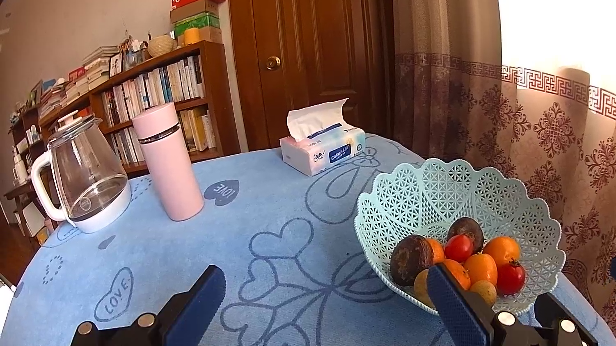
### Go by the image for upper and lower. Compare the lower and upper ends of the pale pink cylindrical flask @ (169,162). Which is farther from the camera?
the lower end

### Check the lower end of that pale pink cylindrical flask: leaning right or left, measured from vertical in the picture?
right

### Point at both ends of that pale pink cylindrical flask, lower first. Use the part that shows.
(190,217) and (153,107)

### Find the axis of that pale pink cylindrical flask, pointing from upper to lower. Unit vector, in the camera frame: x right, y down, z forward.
(0.10, 0.88, 0.46)

